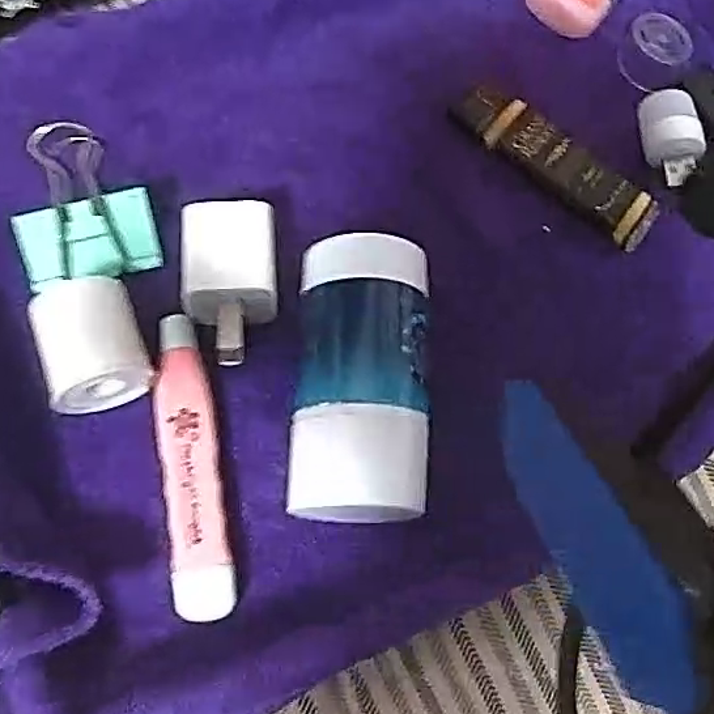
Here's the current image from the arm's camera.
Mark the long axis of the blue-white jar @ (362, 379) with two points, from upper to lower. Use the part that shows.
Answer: (358, 233) and (362, 524)
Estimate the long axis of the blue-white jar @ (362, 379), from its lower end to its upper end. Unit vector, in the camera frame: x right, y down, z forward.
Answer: (-0.02, -0.95, 0.30)
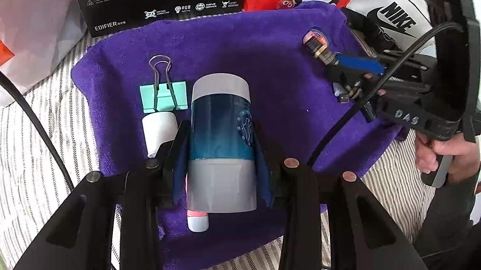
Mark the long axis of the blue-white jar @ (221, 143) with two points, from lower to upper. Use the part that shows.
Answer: (224, 212) and (218, 73)
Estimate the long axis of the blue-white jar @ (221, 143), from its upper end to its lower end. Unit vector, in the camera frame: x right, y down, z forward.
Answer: (0.07, 0.98, -0.17)
